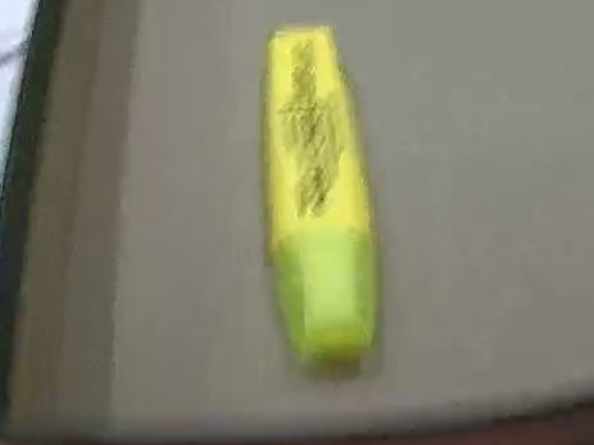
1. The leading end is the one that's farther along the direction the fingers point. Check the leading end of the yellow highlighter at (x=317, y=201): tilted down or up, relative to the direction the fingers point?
up
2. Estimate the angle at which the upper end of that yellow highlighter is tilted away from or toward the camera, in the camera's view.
34° away from the camera
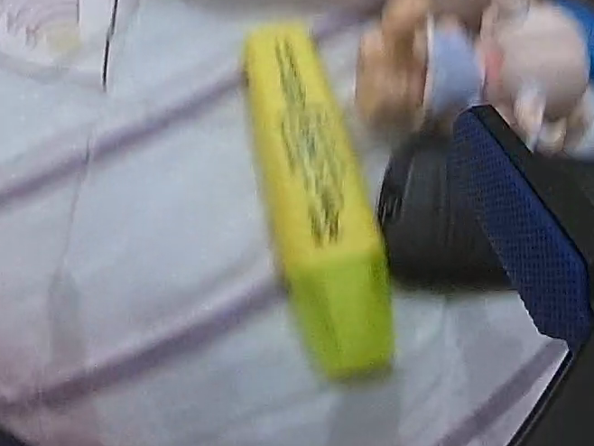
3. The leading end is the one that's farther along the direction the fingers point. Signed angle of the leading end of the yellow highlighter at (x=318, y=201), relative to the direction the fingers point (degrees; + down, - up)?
-33
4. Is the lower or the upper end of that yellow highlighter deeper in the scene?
the upper end
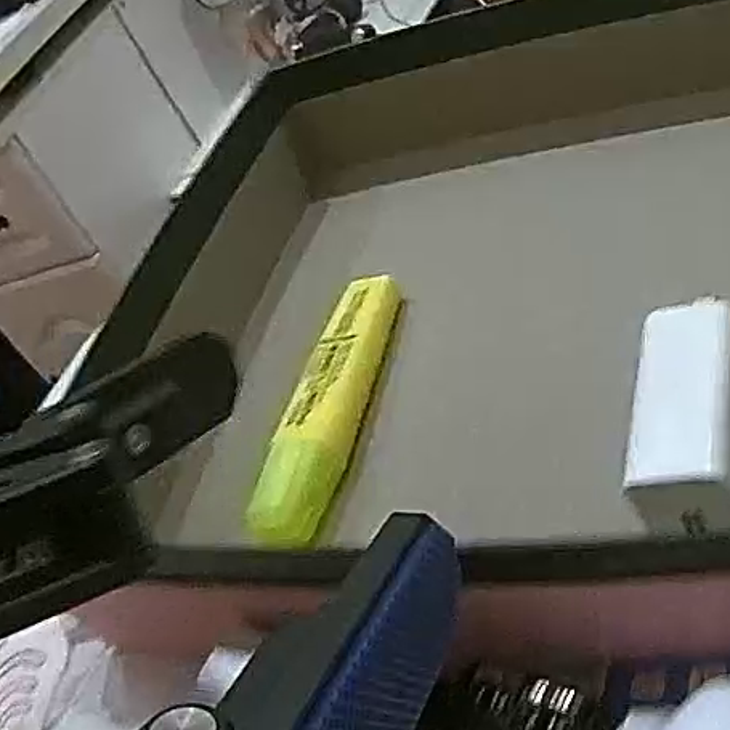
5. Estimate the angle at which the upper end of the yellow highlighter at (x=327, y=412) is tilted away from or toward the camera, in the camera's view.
33° away from the camera
